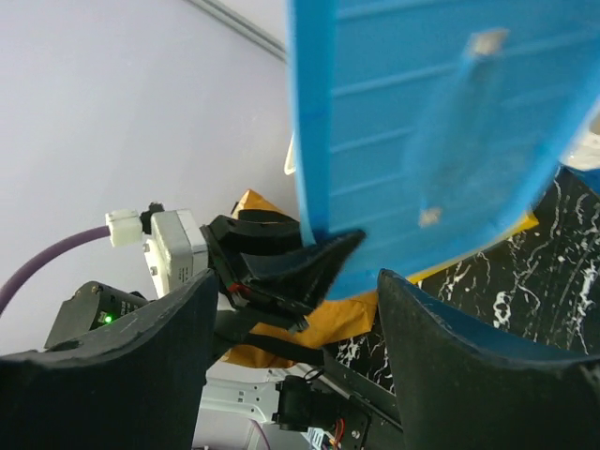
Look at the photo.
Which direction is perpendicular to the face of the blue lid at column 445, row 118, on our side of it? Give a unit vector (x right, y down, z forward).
[0.30, 0.73, -0.62]

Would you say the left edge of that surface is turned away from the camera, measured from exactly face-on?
Nope

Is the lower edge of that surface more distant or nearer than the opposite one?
More distant

